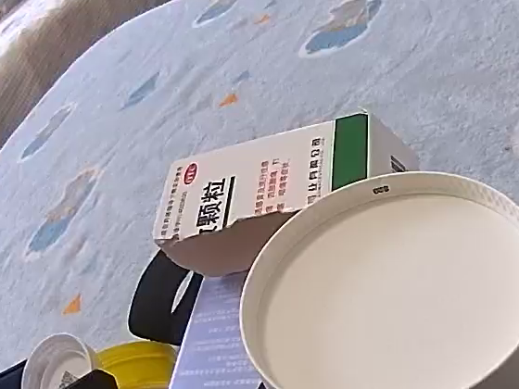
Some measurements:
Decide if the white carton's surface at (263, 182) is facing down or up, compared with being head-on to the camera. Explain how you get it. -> Normal (right, down, forward): (-0.44, -0.60, -0.67)
Result: up
